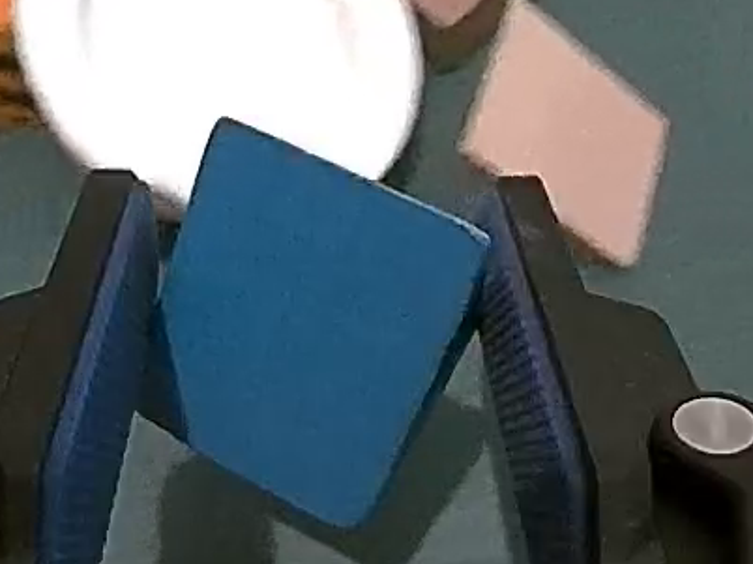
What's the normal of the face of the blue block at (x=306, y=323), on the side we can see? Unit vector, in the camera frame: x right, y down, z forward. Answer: x=-0.22, y=0.07, z=-0.97
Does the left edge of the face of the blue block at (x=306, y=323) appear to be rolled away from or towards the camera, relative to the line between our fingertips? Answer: away
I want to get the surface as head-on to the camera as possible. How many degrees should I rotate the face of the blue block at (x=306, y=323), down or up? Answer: turn it up by 6°
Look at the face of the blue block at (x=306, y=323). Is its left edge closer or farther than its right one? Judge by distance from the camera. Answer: farther
